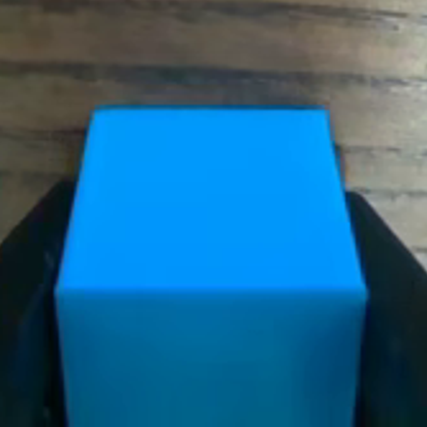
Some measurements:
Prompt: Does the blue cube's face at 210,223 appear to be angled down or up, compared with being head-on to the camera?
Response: up

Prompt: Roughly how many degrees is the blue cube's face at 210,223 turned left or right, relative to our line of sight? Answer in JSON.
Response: {"direction": "right", "degrees": 3}

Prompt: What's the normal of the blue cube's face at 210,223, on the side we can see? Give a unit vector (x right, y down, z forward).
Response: [0.04, -0.71, -0.71]

